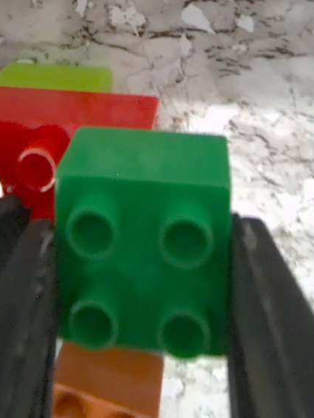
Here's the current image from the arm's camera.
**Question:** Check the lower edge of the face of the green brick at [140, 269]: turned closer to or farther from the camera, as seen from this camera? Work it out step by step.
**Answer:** Normal (right, down, forward): x=-0.07, y=0.46, z=-0.88
Result: Farther from the camera

